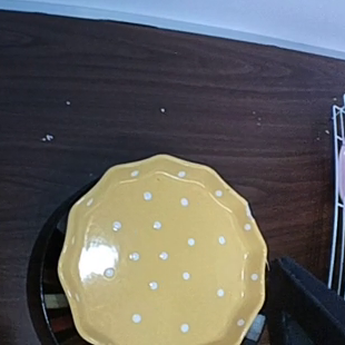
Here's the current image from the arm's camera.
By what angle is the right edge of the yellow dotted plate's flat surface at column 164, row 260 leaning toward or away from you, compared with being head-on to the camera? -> 25° away.
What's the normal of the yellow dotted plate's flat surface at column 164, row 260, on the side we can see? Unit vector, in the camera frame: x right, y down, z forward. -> [0.44, -0.32, -0.84]
